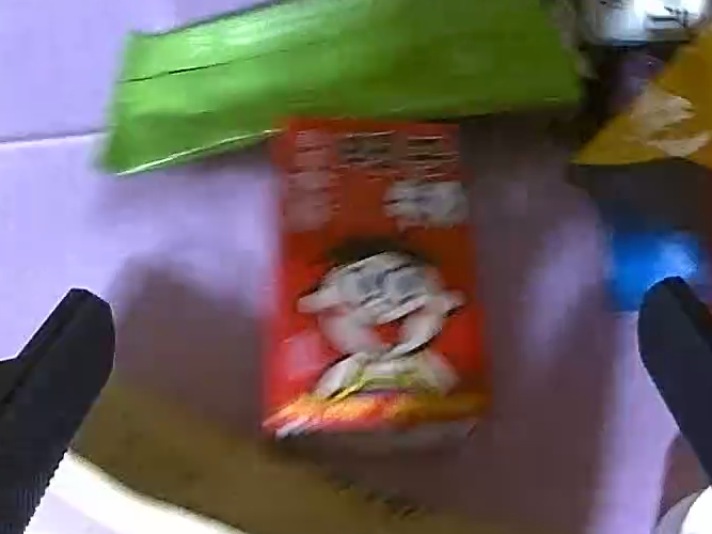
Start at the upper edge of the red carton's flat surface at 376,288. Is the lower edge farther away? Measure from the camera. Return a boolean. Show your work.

Normal (right, down, forward): (0.14, -0.50, -0.85)
Result: false

